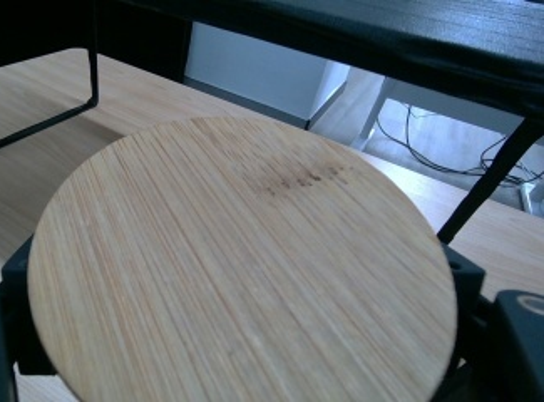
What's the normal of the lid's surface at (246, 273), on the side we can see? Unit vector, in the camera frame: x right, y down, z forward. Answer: [0.16, -0.65, -0.74]
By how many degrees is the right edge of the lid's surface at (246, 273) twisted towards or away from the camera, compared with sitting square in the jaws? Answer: Towards the camera by 1 degree
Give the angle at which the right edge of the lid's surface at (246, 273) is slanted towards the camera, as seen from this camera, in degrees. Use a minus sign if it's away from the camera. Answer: -8
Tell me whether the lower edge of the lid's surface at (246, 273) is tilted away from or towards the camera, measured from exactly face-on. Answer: Towards the camera
